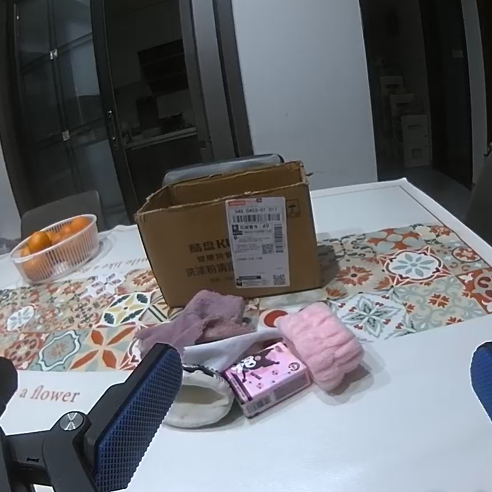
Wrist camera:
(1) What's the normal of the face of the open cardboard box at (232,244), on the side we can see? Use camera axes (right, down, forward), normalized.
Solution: (-0.10, 0.44, -0.89)
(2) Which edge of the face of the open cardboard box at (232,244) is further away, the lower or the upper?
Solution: Lower
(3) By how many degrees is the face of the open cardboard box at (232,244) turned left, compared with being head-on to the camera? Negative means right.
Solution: 8
